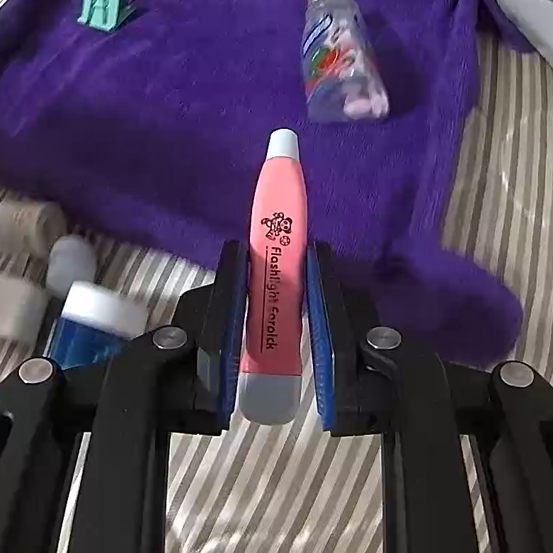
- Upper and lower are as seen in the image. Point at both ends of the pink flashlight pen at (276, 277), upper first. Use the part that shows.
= (284, 129) and (267, 425)
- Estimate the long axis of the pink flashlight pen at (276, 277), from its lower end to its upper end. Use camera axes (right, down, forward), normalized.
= (0.05, -0.98, 0.21)
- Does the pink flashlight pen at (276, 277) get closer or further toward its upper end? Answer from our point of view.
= Further.
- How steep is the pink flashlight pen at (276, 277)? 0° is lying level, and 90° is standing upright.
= 5 deg.
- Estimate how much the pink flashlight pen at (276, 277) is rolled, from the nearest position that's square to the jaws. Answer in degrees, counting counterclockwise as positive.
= -4
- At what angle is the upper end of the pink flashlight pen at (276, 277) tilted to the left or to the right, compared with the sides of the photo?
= Right by 3 deg.
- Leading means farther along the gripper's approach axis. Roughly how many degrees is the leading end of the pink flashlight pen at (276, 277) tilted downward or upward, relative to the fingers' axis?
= Up by 46 deg.
